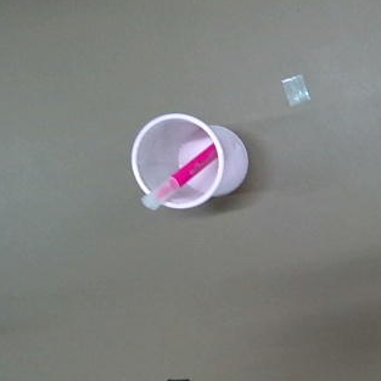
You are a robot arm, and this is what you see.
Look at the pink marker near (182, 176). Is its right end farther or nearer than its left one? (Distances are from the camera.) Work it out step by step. Ends: right (217, 148); left (146, 205)
Axis, left to right (right, down, forward): x=0.73, y=-0.64, z=0.22
Result: farther
